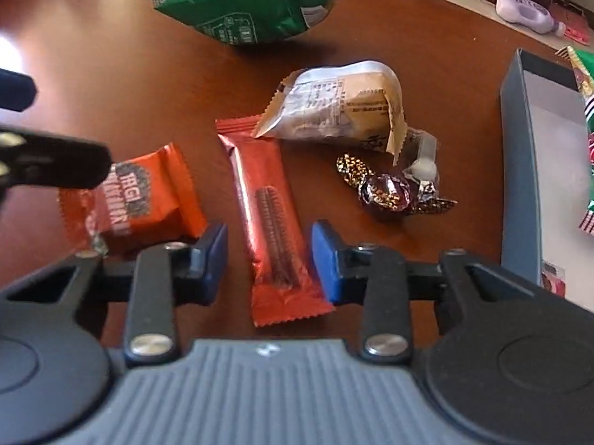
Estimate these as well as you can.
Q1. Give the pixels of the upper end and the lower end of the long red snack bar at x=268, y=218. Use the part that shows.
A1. x=243, y=114 and x=295, y=321

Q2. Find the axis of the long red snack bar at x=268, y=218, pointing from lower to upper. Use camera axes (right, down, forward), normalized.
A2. x=-0.24, y=-0.82, z=0.52

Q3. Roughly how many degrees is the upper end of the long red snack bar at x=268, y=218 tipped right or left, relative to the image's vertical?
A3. 14° left

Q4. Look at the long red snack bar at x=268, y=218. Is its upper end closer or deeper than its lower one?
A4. deeper

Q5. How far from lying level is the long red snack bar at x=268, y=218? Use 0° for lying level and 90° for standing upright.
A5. 1°

